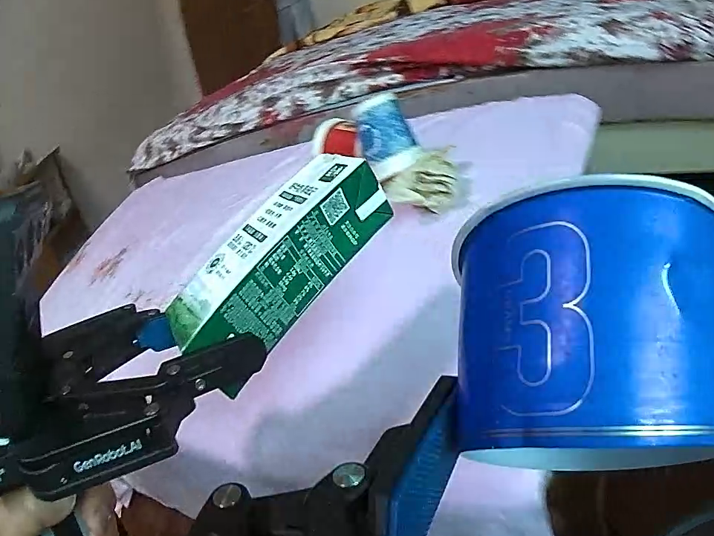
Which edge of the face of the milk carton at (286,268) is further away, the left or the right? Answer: Right
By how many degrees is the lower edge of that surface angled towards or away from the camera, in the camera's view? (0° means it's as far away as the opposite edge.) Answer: 17 deg away
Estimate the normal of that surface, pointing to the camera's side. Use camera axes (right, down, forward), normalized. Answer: (0.53, 0.26, -0.81)
